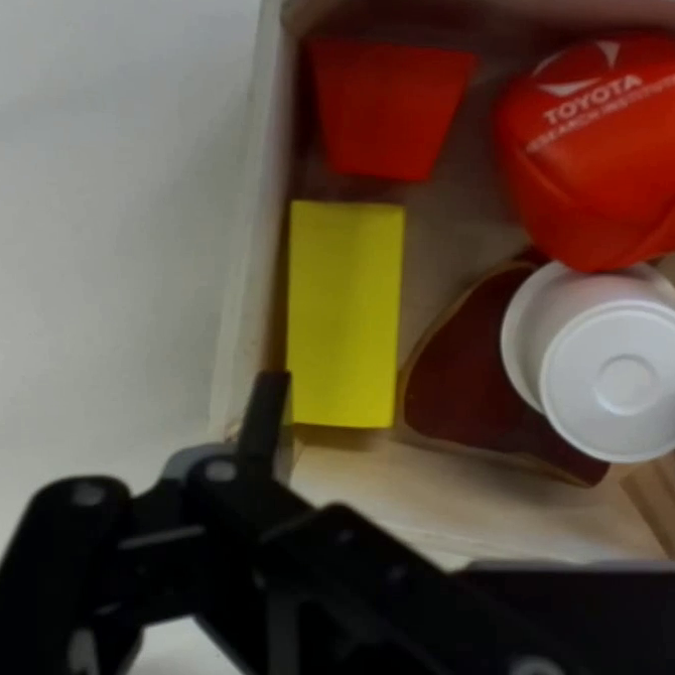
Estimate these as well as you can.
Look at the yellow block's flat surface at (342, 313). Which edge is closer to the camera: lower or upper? Upper
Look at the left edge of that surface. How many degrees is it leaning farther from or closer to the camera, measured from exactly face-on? 2° farther
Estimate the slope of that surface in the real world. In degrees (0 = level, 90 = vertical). 4°
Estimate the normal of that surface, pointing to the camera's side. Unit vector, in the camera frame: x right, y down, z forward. (-0.05, 0.21, -0.98)
